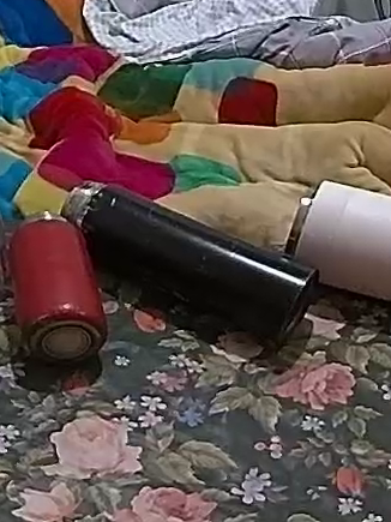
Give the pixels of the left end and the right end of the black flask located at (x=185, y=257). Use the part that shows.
(x=66, y=199) and (x=306, y=309)
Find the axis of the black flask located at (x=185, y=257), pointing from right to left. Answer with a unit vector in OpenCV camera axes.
[-0.85, -0.41, 0.33]
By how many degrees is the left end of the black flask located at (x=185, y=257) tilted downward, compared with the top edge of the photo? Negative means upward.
-24
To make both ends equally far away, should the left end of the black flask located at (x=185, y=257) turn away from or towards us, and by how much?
Turn it towards us by 21 deg.
